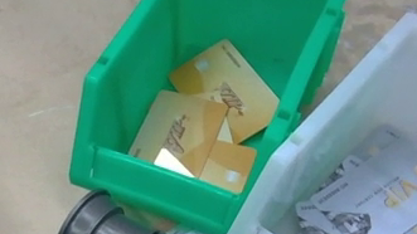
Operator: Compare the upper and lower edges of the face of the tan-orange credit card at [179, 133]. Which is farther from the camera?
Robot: Upper
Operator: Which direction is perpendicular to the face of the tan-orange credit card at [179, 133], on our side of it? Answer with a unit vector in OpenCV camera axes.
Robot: [0.00, -0.63, -0.78]
